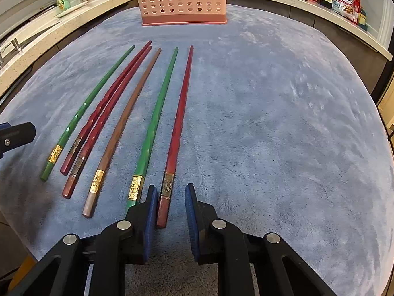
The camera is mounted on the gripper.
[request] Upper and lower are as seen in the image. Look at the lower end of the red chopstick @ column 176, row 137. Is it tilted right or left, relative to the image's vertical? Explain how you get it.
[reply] Ends: lower column 159, row 228; upper column 192, row 45
Result: Left.
